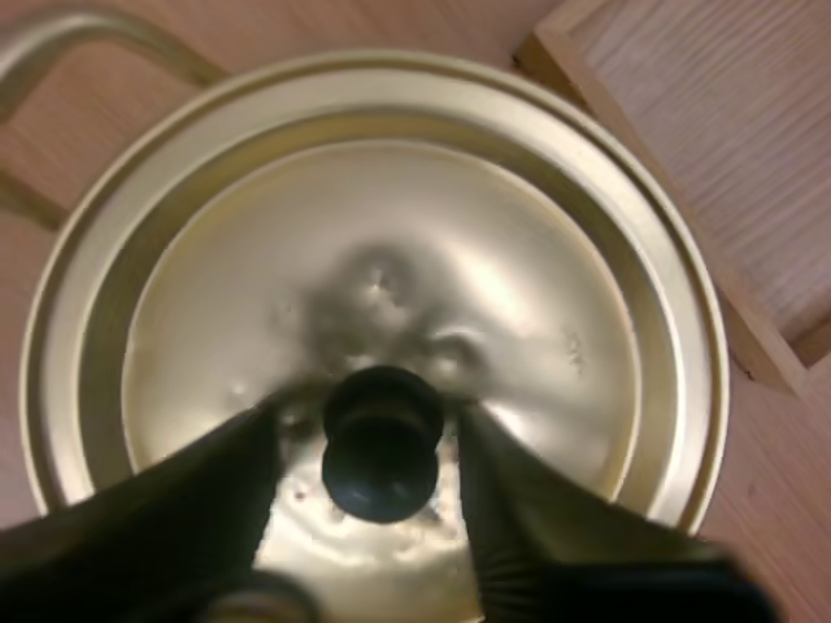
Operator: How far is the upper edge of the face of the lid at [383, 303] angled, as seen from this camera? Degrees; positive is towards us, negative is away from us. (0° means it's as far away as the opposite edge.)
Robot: 7
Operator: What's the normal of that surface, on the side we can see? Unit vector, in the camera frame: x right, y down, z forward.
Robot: x=0.01, y=0.14, z=-0.99
